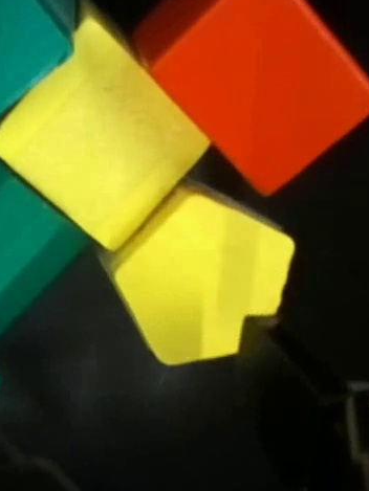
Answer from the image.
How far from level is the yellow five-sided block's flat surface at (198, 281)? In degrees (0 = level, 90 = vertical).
4 degrees

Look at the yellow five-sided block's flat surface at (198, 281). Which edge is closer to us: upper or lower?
Upper

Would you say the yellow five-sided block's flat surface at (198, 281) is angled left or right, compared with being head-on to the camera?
Right

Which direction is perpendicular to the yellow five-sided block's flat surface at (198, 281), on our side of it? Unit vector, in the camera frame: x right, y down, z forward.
x=0.17, y=0.33, z=-0.93

